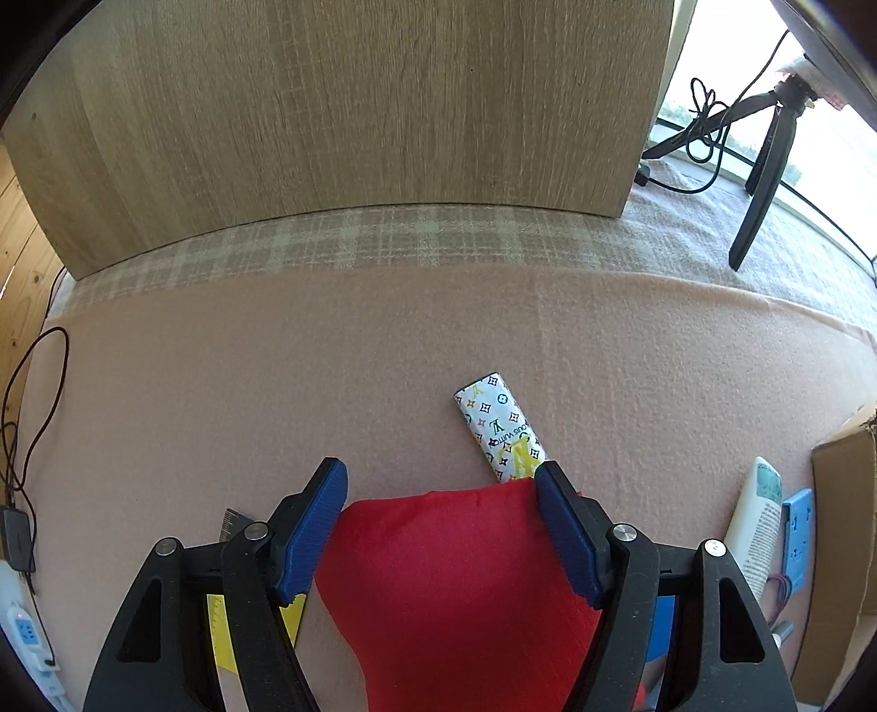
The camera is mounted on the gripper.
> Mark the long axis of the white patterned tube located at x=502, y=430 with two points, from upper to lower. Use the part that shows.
x=475, y=381 and x=528, y=479
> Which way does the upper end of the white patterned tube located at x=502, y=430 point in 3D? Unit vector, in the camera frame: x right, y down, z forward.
[-0.43, -0.81, 0.41]
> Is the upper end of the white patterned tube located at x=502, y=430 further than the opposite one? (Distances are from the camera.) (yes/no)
yes
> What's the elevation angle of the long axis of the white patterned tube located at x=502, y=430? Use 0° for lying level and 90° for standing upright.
2 deg
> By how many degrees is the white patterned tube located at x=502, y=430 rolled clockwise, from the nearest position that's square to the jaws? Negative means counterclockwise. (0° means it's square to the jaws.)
-32
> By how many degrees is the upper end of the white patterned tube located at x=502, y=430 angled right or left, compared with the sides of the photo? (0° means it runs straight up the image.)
28 deg left
